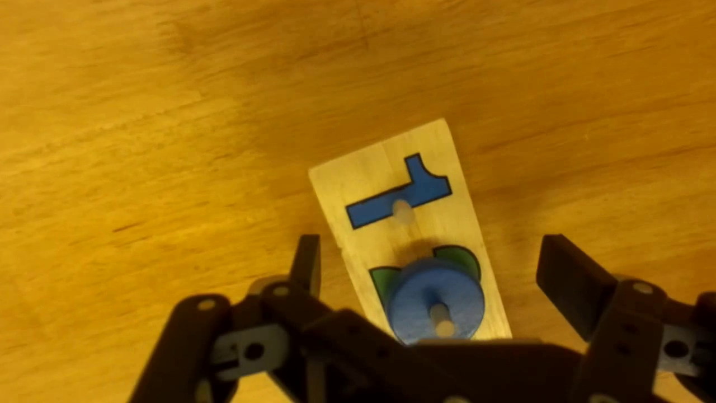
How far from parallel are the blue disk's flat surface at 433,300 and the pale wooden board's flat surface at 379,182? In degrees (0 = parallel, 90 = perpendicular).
2°
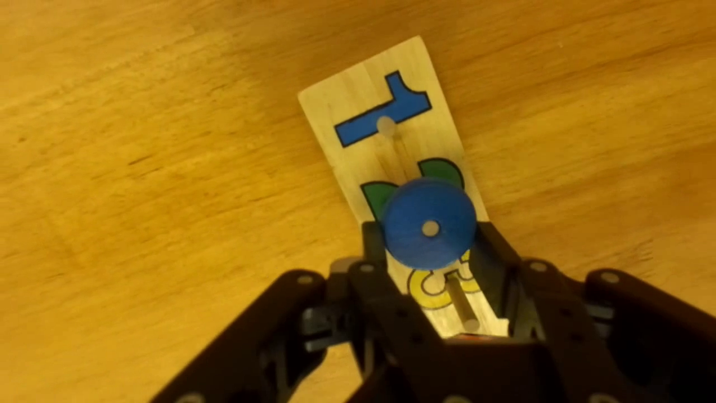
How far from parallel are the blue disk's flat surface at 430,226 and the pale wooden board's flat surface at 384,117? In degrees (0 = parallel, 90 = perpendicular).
12°
